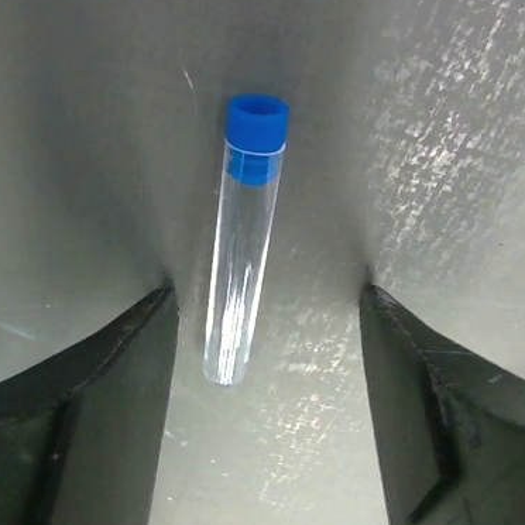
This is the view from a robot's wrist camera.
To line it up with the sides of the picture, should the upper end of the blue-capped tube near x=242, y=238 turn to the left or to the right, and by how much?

Turn it 8° to the left

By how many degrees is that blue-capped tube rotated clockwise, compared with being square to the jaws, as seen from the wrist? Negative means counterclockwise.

8

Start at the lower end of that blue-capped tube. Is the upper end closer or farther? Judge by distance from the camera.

Closer

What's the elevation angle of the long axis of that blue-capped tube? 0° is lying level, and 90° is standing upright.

5°

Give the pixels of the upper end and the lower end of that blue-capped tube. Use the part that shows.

x=261, y=94 and x=222, y=384

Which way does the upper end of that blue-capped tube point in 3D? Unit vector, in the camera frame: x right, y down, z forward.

[0.13, -0.74, -0.66]

